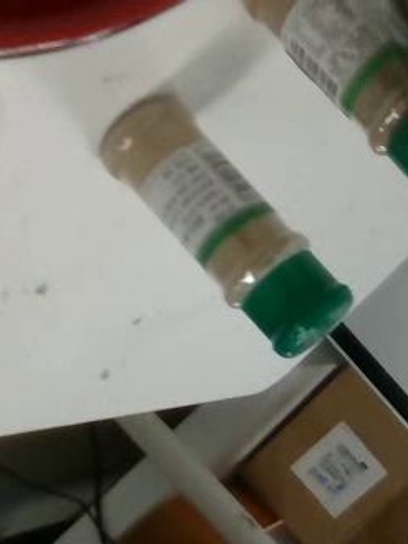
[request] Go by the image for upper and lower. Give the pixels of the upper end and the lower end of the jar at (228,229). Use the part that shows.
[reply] (122,114) and (325,335)
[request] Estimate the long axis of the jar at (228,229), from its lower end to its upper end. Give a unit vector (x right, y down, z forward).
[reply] [-0.62, -0.71, 0.34]
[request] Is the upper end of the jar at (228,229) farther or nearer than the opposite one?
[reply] Farther
